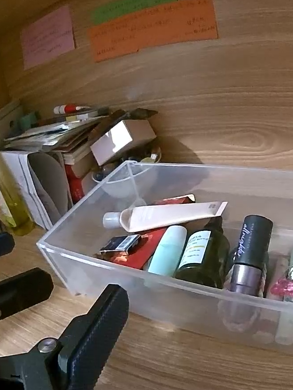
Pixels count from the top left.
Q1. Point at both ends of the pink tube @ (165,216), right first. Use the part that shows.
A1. (228,207) and (102,224)

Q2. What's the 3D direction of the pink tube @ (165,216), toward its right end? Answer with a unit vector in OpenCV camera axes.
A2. x=0.84, y=-0.15, z=-0.52

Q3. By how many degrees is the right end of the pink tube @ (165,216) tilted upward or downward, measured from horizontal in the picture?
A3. Upward by 8°

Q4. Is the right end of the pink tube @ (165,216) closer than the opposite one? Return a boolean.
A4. True

